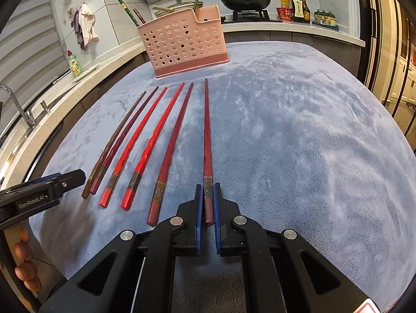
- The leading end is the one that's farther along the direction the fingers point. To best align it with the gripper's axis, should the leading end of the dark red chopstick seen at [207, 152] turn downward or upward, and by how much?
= turn it 32 degrees down
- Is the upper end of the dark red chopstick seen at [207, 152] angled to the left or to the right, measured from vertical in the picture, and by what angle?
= 1 degree left
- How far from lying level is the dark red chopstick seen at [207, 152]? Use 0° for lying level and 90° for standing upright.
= 1 degree
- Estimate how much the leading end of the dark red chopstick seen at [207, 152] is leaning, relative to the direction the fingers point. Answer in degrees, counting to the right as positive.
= -1
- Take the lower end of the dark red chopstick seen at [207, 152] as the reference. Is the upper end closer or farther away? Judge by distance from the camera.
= farther away
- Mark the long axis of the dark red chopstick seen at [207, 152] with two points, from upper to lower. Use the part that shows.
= [206, 78] and [209, 225]
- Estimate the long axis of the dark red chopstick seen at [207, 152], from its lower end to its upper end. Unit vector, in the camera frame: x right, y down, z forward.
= (-0.02, -0.76, 0.66)
